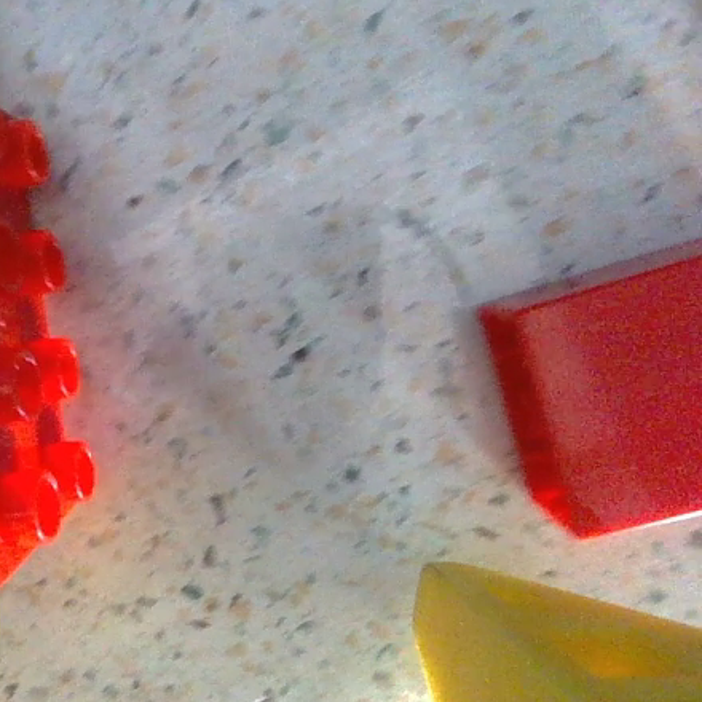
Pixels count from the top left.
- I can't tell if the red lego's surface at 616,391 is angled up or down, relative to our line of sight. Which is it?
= Down
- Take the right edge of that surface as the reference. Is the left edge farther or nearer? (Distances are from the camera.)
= Nearer
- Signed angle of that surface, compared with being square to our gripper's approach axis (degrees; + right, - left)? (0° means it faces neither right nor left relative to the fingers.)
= -7
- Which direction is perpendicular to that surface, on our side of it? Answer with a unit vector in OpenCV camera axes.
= x=0.11, y=0.10, z=-0.99
